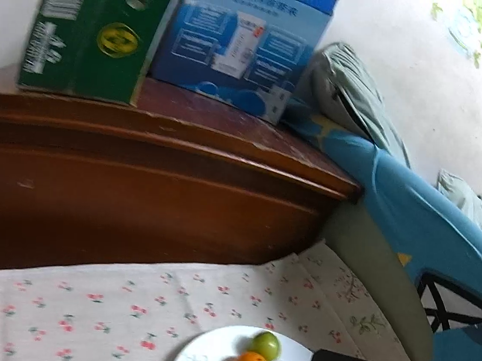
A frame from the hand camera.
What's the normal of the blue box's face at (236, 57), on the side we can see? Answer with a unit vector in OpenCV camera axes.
[-0.10, 0.30, -0.95]
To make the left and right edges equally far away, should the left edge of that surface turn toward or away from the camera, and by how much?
Turn it toward the camera by 6°
